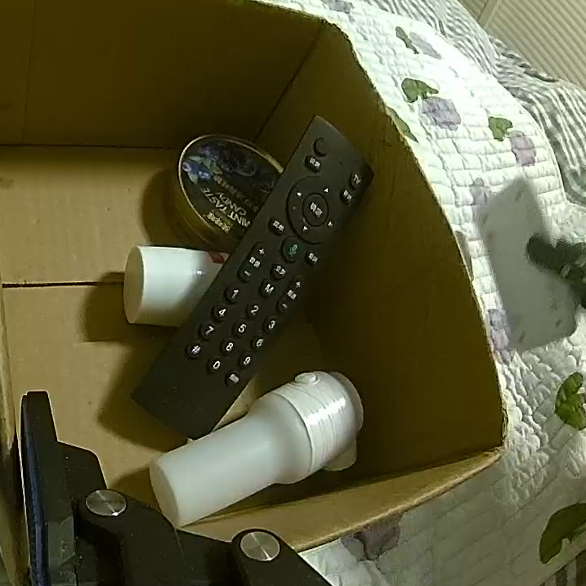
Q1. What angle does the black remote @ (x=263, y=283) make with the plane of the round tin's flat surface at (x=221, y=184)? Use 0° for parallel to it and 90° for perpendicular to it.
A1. 26 degrees

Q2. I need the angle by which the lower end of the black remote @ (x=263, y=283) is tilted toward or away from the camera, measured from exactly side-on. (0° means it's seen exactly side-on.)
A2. 12 degrees toward the camera

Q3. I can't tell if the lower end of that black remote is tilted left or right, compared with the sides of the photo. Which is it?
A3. left

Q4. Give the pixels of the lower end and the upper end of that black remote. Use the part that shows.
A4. (x=164, y=424) and (x=346, y=133)

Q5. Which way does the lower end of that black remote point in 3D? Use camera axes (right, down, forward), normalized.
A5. (-0.54, 0.82, -0.21)

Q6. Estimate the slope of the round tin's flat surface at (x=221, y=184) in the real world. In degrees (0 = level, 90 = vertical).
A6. 3 degrees

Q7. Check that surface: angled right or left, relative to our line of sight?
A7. right

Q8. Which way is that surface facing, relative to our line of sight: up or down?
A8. up

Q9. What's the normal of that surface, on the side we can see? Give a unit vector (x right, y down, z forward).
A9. (0.46, -0.43, -0.78)

